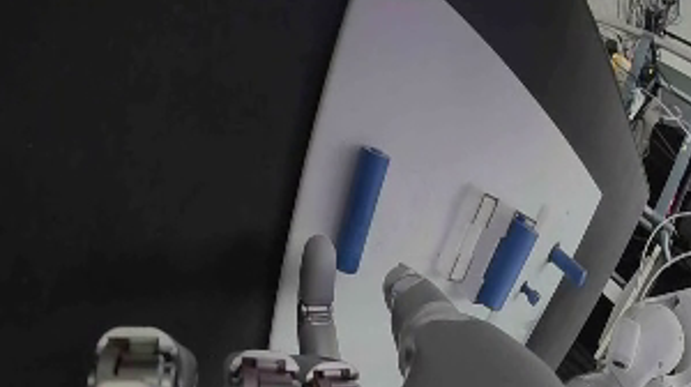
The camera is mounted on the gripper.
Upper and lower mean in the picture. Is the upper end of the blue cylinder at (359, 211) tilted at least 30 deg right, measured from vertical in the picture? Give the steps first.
Ends: upper (376, 150); lower (342, 272)
Result: No

